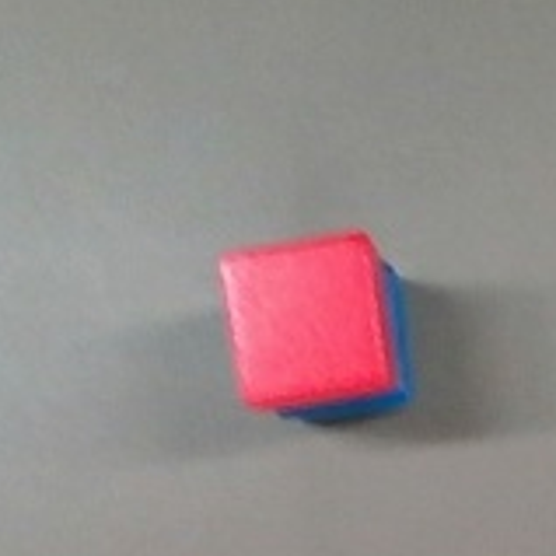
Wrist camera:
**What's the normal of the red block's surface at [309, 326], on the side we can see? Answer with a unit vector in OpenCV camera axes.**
x=-0.28, y=0.02, z=-0.96

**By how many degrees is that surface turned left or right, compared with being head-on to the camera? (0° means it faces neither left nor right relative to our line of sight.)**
left by 15 degrees

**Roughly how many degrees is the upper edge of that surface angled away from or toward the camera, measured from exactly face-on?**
toward the camera by 3 degrees

